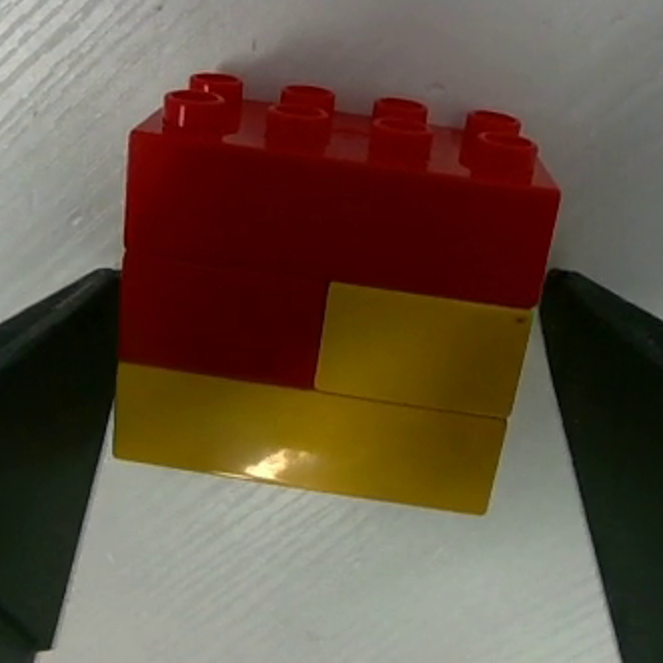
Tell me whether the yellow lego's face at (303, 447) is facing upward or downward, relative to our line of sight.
Downward.

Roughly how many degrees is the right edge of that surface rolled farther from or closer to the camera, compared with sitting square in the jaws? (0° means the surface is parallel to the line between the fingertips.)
3 degrees closer to the camera.

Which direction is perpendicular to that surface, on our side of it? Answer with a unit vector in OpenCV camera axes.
[-0.06, 0.47, -0.88]

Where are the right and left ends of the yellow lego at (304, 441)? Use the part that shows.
(501, 472) and (109, 409)

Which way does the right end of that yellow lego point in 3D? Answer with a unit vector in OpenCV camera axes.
[0.99, 0.15, 0.01]

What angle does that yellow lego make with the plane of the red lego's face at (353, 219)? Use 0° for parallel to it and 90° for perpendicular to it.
1 degree.

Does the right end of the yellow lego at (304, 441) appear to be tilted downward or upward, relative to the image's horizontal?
Downward.

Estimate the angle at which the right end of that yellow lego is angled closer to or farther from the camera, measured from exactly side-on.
0 degrees.

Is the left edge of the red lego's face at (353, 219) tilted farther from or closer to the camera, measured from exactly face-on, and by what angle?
3 degrees farther from the camera.

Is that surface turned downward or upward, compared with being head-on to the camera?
Downward.

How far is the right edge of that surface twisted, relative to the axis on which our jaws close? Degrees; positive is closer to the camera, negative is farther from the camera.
3

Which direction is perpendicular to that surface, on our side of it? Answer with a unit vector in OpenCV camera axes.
[-0.08, 0.44, -0.89]

